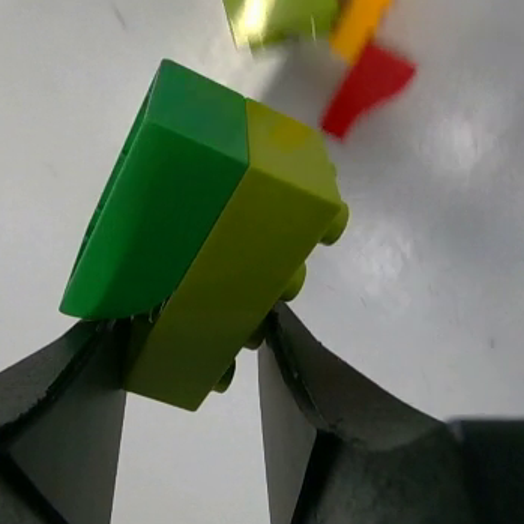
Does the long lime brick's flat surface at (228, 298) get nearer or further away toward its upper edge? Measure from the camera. nearer
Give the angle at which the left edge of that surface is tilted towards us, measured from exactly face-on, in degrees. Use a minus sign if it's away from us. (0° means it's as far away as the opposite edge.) 0
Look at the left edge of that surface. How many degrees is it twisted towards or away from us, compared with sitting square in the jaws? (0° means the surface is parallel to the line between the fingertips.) 0 deg
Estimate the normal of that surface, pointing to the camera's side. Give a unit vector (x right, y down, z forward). (0.04, 0.64, -0.77)
